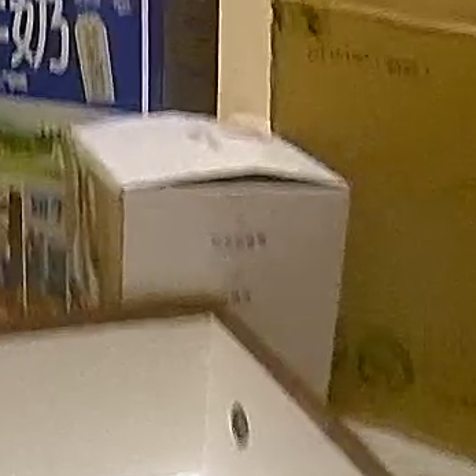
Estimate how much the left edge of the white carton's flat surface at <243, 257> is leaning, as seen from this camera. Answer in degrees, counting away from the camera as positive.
-22
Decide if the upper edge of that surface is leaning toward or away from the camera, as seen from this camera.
Toward.
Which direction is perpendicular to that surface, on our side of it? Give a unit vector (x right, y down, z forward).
(0.35, 0.32, -0.88)
